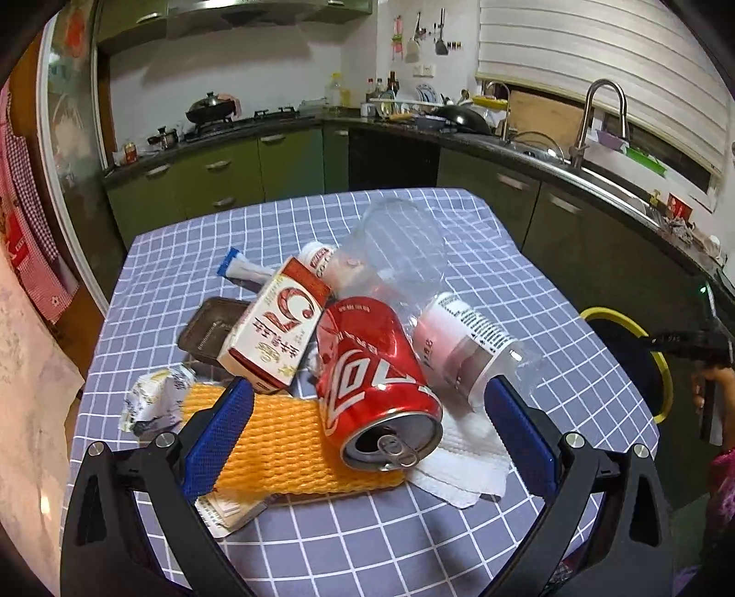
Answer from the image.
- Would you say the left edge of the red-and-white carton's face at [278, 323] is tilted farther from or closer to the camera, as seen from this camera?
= Closer to the camera
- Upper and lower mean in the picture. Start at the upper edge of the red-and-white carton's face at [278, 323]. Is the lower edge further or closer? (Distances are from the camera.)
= Closer
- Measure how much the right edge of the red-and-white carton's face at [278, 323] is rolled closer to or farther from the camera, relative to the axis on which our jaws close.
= Farther from the camera by 42 degrees
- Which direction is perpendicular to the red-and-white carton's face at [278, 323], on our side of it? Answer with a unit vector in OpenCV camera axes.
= (0.69, -0.43, -0.58)
